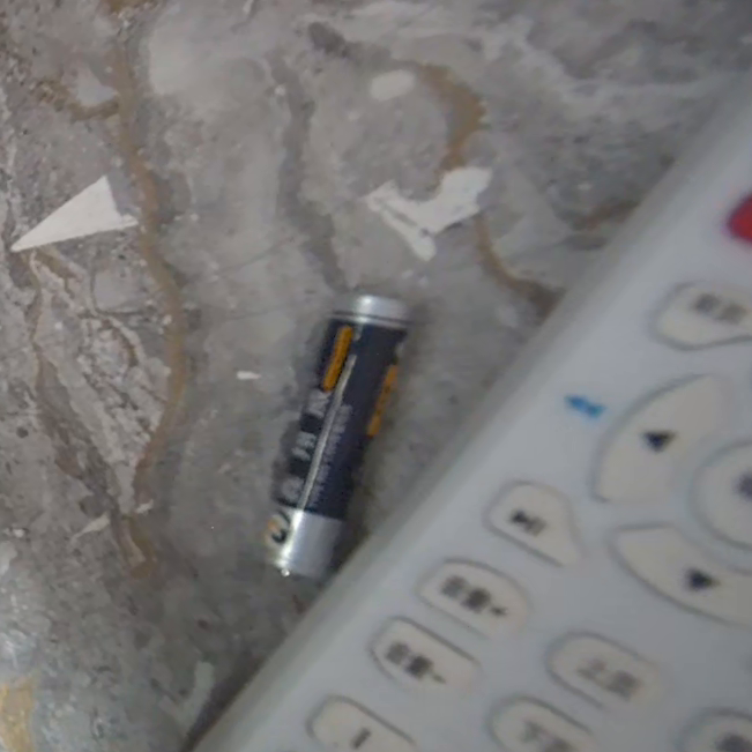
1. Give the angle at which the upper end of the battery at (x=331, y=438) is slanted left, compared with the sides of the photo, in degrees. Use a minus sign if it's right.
-17
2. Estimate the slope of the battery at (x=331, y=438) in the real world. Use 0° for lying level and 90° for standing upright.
1°
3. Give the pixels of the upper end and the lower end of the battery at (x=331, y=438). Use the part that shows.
(x=375, y=294) and (x=290, y=576)
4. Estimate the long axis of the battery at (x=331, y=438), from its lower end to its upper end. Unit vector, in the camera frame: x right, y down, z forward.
x=0.23, y=-0.97, z=0.04
